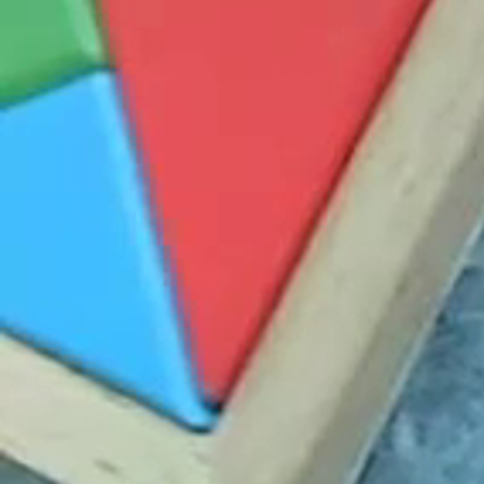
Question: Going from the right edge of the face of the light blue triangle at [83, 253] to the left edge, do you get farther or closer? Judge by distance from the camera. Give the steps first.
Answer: Normal (right, down, forward): (-0.56, -0.09, -0.83)
Result: Farther.

